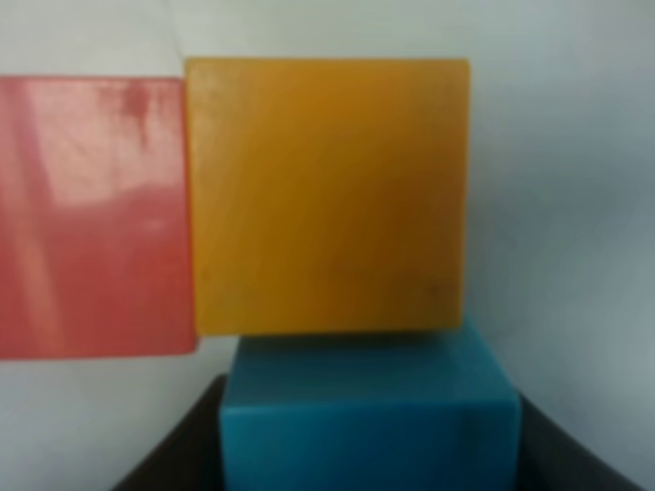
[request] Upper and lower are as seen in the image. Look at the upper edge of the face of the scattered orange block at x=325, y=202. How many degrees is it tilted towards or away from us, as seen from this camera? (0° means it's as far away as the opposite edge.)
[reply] towards by 7°
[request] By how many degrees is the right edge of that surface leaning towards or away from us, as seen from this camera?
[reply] away by 6°
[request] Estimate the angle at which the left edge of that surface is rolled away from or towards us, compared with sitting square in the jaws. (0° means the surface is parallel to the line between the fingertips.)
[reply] towards by 4°
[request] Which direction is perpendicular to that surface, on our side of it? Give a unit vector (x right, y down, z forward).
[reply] [0.11, 0.18, -0.98]
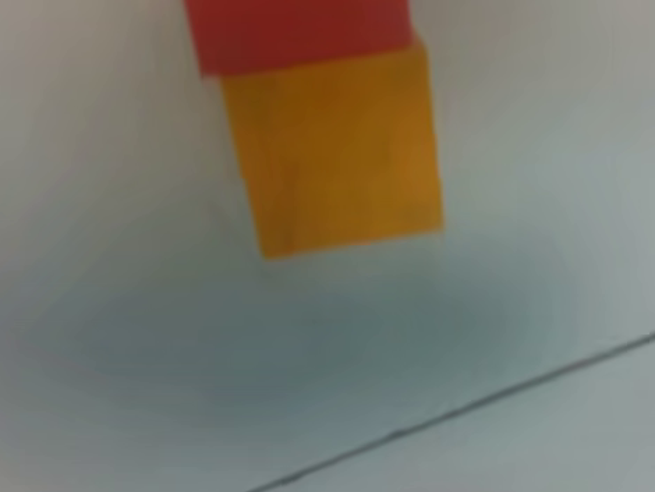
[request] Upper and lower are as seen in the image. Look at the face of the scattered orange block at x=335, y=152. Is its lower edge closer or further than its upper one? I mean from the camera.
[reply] further
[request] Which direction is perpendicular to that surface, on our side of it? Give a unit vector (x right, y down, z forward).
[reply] [0.04, 0.51, -0.86]
